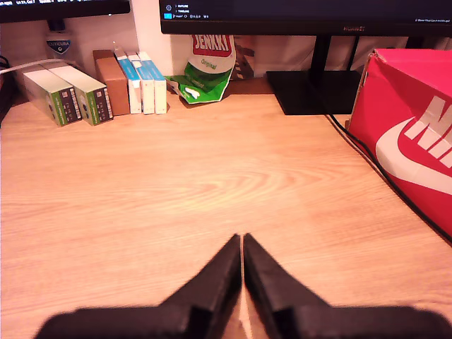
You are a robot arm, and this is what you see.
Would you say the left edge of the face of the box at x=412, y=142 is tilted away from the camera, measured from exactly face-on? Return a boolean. True
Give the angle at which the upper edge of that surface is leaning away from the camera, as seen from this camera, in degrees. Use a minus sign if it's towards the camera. 4
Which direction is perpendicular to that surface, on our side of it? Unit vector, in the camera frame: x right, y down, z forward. x=-0.96, y=0.00, z=-0.26
